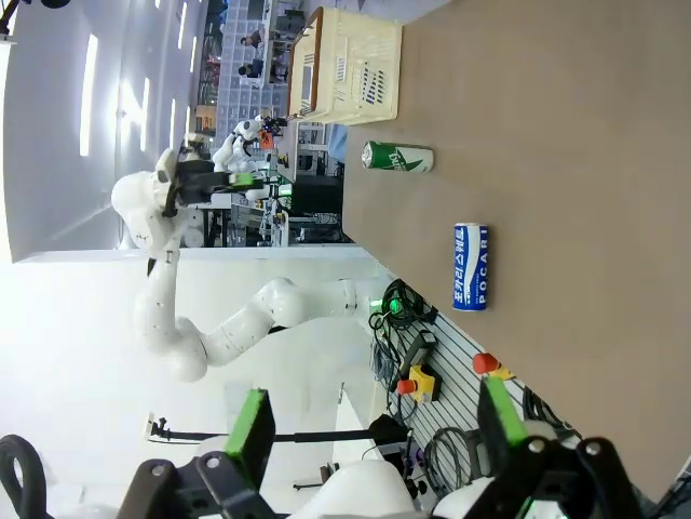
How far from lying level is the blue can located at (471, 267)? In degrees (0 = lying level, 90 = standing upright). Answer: 2°.
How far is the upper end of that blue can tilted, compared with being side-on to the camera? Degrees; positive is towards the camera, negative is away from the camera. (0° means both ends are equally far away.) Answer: 5
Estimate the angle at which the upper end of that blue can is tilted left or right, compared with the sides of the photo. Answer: Right by 3°.
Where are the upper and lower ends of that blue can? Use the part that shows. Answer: (473, 223) and (468, 311)
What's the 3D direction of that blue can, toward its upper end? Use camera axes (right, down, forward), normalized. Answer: [0.03, -1.00, -0.07]
